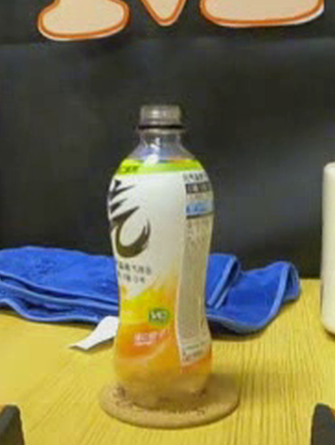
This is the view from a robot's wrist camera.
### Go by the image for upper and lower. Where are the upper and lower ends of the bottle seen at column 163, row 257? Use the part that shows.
column 159, row 105 and column 168, row 409

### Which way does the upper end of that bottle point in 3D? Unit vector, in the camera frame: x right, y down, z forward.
x=-0.02, y=-0.99, z=-0.10

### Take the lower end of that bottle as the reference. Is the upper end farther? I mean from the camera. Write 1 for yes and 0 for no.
0

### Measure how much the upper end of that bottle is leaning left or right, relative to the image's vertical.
2 deg left

